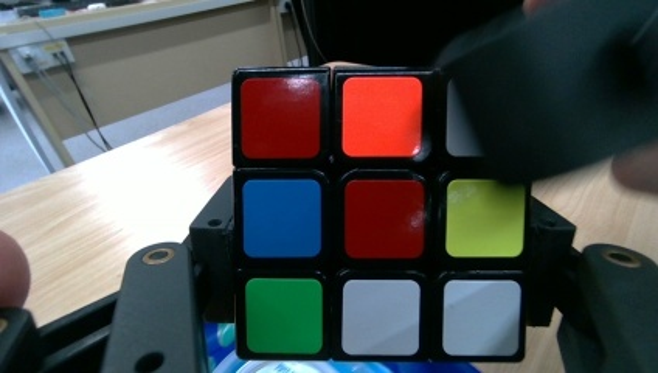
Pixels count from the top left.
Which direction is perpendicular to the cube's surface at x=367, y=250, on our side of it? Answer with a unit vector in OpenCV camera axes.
x=-0.06, y=0.12, z=-0.99
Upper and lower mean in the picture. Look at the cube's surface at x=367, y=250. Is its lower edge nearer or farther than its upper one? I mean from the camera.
Farther
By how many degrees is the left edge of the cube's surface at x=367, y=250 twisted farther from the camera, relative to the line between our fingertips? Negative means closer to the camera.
4
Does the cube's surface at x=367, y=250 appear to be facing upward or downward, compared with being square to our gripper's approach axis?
Up
